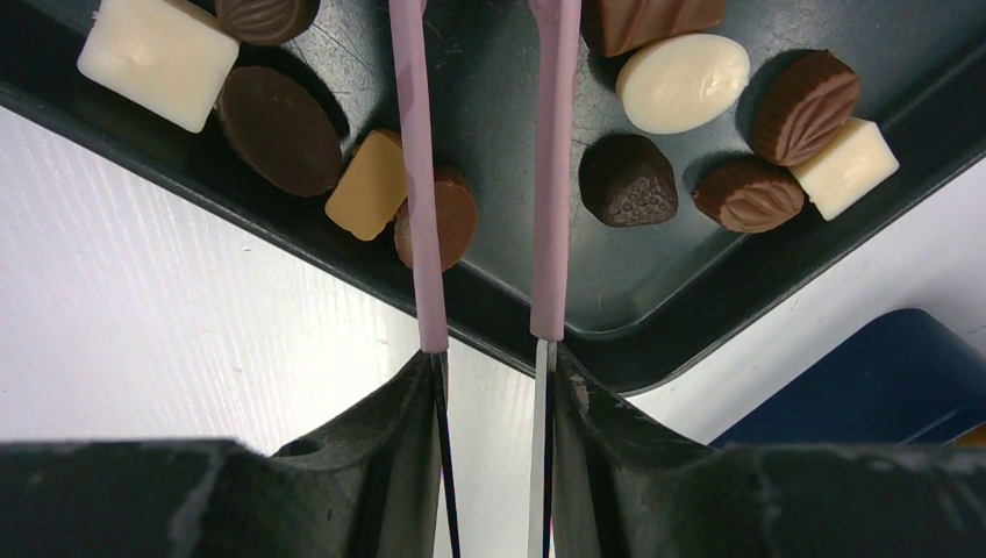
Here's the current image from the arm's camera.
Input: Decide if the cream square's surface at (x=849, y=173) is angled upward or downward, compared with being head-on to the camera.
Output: downward
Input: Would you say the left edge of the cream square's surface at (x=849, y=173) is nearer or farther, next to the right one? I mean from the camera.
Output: nearer
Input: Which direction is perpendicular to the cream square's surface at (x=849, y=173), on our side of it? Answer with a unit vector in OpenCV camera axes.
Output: [0.13, 0.64, -0.76]
